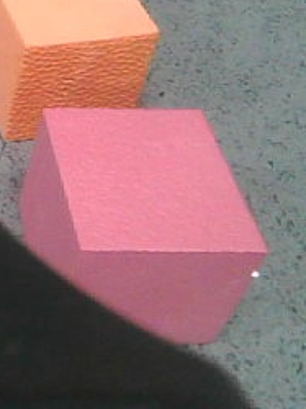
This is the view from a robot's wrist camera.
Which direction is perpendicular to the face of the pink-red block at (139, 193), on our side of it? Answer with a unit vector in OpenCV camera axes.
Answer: [0.26, -0.59, -0.76]
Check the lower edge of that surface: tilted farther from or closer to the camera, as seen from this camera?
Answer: Closer
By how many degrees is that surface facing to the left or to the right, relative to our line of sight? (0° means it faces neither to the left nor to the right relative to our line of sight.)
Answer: 18° right
